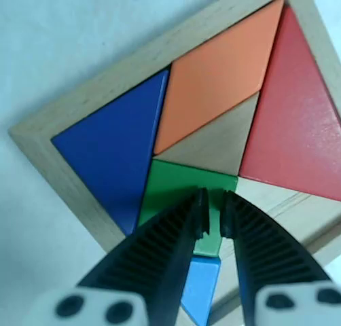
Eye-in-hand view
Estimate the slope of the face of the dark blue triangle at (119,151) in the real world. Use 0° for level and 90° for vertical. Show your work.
Normal (right, down, forward): x=0.04, y=0.19, z=-0.98
Up: x=0.05, y=0.18, z=-0.98
Result: 1 deg
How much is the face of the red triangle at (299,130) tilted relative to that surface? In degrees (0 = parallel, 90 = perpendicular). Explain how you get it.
Normal (right, down, forward): x=0.06, y=0.19, z=-0.98
Other normal: x=0.04, y=0.19, z=-0.98
Result: 1 deg
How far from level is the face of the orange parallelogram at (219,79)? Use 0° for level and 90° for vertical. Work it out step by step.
Normal (right, down, forward): x=0.05, y=0.17, z=-0.98
Up: x=0.05, y=0.18, z=-0.98
Result: 1 deg
